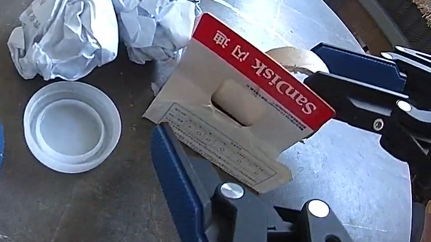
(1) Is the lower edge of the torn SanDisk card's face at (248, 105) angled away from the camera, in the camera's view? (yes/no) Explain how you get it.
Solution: Normal (right, down, forward): [-0.19, 0.58, -0.79]
Result: yes
